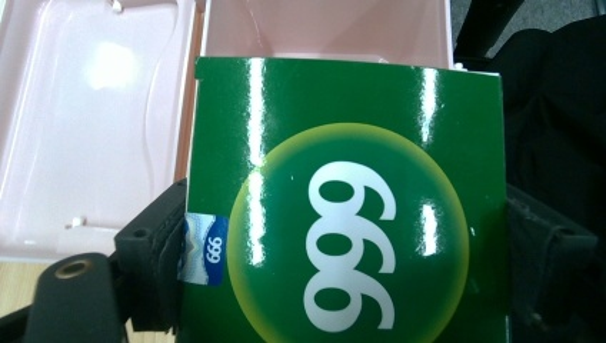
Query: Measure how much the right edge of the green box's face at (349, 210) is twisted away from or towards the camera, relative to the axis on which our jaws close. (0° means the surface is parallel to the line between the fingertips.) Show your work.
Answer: Normal (right, down, forward): [0.01, -0.09, -1.00]
Line between the fingertips: [1.00, 0.00, 0.00]
Result: 0 deg
